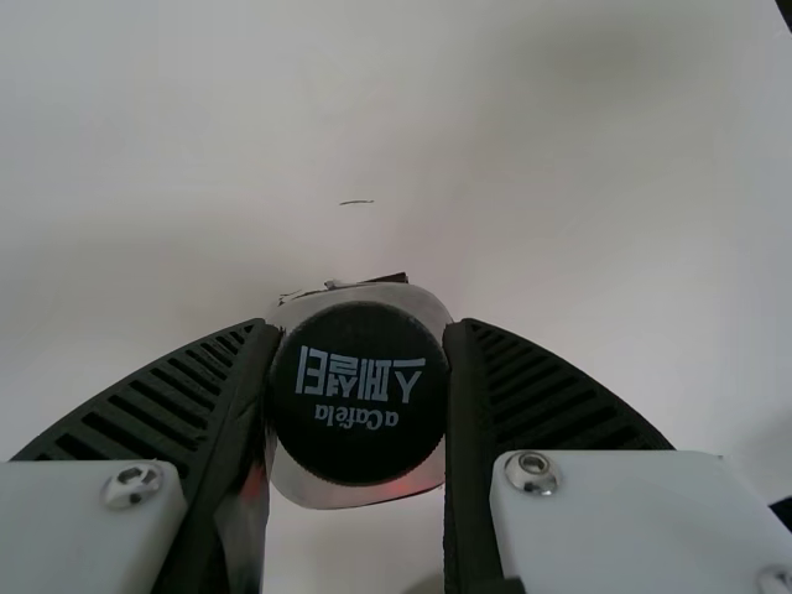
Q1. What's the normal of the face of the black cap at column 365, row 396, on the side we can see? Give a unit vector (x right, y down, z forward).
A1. (0.04, -0.18, -0.98)

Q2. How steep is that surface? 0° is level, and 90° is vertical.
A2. 4°

